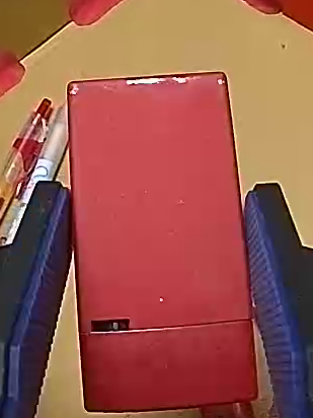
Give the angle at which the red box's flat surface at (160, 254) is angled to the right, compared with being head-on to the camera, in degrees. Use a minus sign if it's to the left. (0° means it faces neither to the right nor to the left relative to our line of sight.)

3

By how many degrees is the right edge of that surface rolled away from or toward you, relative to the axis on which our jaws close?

2 degrees away

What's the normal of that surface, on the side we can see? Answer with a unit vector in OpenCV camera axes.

(0.04, -0.14, -0.99)

